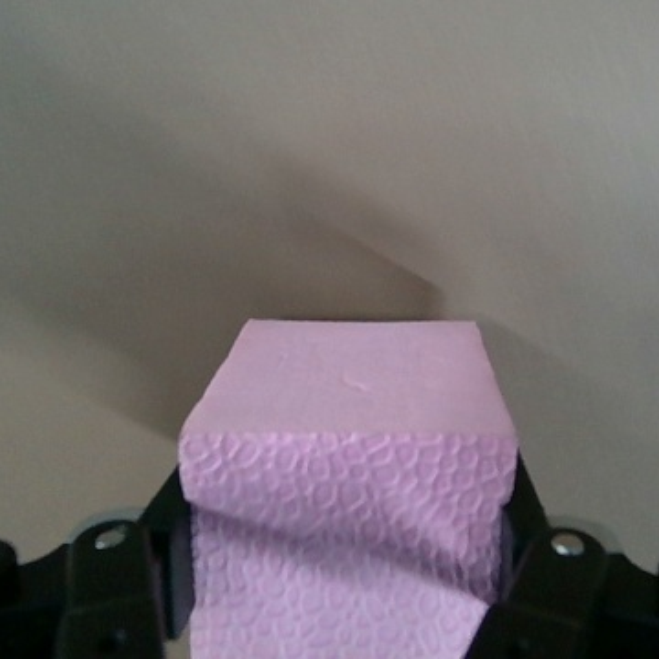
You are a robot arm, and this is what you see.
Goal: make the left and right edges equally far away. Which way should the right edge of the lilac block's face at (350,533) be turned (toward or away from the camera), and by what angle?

turn it 1 degree away from the camera

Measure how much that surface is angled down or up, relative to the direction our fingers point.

5 degrees down

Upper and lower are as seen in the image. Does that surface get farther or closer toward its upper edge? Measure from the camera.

closer

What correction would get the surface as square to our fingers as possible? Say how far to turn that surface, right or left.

turn it 2 degrees left

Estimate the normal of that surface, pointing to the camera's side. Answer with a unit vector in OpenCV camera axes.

[-0.05, 0.31, -0.95]

